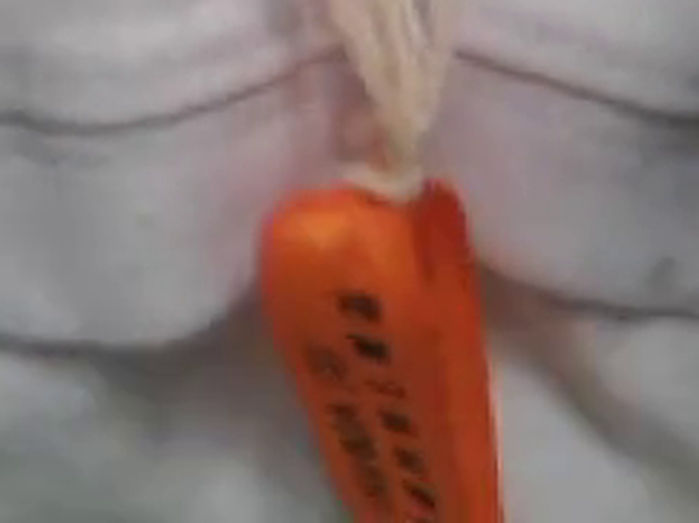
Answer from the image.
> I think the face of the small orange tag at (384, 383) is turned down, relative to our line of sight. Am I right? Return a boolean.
True
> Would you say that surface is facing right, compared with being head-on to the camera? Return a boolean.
False
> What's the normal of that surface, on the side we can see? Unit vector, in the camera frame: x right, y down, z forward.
(-0.23, 0.67, -0.70)
